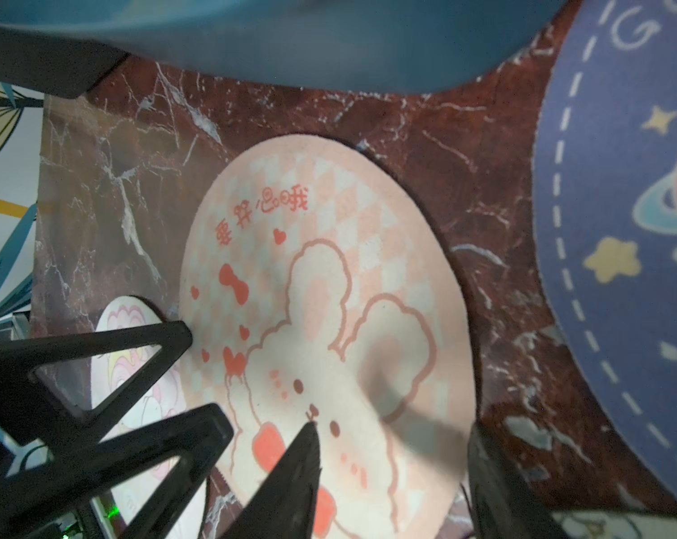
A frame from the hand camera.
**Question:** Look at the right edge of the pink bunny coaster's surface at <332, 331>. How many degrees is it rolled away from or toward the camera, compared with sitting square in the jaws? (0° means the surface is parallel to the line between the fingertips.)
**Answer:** Toward by 29 degrees

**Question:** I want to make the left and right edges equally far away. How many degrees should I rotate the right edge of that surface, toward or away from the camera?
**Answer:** Turn it away from the camera by 41 degrees

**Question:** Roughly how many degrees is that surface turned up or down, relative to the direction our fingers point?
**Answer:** Up by 22 degrees

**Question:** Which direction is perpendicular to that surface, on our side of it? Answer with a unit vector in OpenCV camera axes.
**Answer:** x=-0.63, y=0.07, z=-0.77

